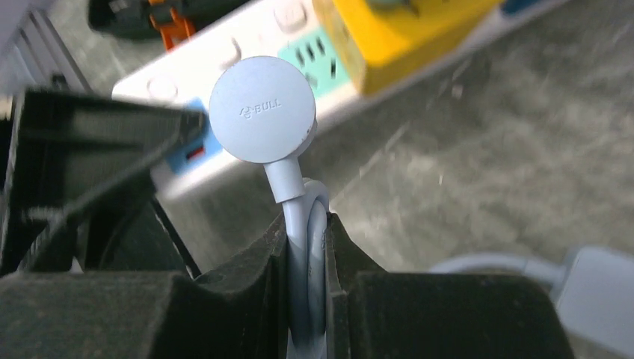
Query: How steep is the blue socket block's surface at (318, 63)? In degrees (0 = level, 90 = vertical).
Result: 16°
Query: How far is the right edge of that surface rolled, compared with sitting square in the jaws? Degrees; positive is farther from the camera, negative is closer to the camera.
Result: -9
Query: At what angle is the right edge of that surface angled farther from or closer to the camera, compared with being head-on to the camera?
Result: 11° closer to the camera
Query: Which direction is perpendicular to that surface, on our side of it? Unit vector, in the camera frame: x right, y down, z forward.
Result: x=-0.18, y=-0.02, z=-0.98
